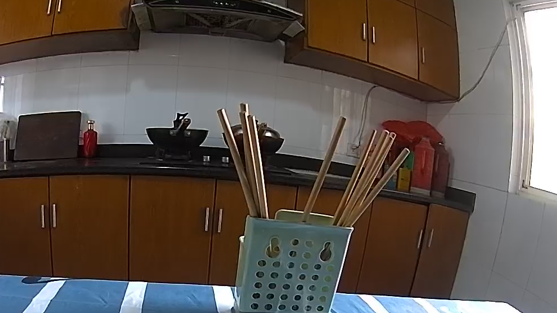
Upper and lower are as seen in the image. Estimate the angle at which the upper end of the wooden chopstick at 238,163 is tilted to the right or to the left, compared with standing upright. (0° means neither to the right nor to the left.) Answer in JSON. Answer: {"direction": "left", "degrees": 23}
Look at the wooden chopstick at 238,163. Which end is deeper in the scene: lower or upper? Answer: Lower
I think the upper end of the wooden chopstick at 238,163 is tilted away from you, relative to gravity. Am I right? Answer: No
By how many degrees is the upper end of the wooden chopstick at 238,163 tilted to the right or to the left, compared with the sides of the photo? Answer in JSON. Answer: {"direction": "left", "degrees": 18}
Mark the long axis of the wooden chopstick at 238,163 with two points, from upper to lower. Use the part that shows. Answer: 219,109 and 255,217
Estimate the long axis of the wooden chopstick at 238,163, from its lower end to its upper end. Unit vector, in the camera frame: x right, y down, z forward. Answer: (-0.25, -0.94, -0.23)
